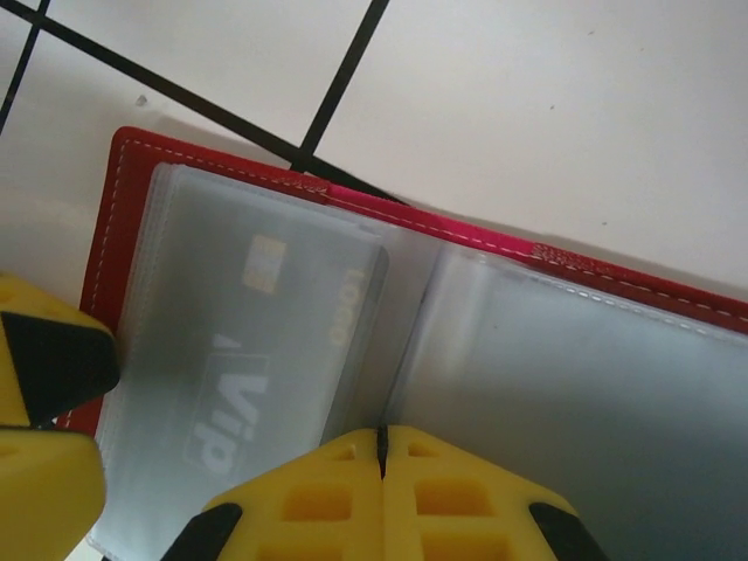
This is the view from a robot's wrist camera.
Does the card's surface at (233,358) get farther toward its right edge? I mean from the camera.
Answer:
no
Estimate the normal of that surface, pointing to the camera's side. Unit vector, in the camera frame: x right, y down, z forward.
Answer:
x=-0.34, y=0.01, z=-0.94
